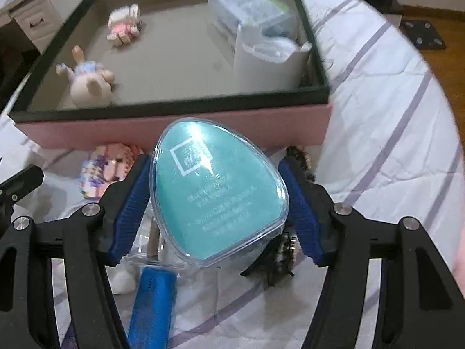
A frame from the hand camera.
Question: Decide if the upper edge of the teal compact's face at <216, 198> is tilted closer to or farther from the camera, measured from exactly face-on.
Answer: Farther

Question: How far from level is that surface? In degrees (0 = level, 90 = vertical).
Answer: 4°

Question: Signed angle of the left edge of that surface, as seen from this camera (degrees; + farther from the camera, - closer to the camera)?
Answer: 12

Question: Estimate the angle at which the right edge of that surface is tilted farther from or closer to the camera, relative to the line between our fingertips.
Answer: 12° closer

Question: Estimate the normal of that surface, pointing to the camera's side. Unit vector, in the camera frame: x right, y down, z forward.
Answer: [-0.15, -0.30, -0.94]

